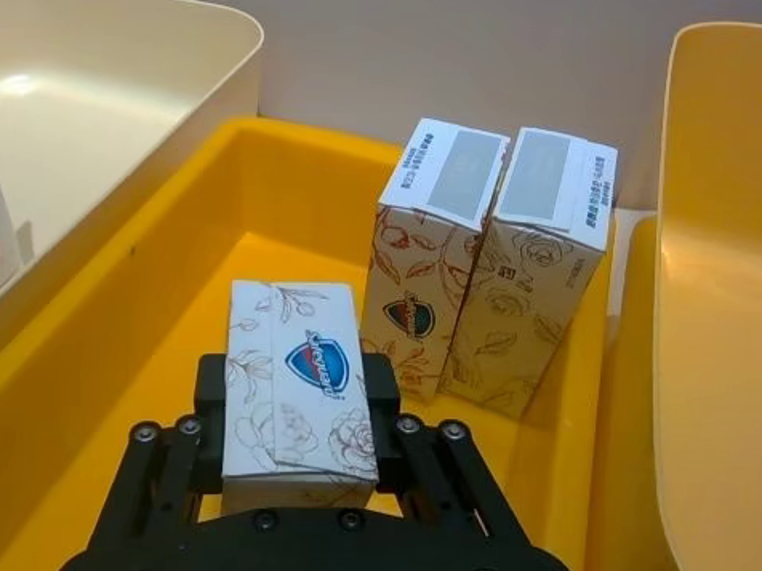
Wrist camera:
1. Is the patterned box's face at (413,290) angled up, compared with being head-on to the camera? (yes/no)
no
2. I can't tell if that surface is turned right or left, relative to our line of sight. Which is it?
left
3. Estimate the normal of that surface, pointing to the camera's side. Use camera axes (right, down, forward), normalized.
[-0.32, 0.64, -0.70]
